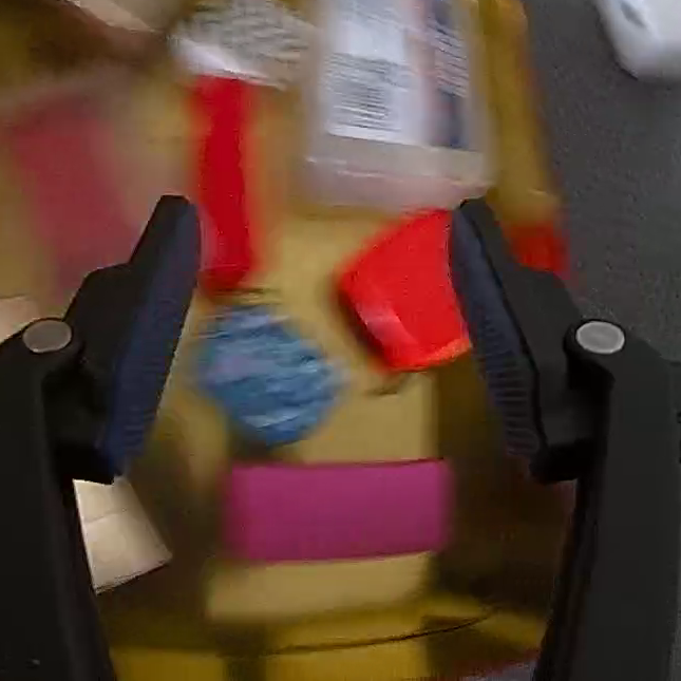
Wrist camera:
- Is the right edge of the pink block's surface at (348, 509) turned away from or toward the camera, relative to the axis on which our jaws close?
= Away.
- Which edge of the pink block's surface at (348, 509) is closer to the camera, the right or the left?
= Left.
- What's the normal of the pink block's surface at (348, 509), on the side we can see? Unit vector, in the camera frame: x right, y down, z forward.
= [0.29, -0.13, -0.95]
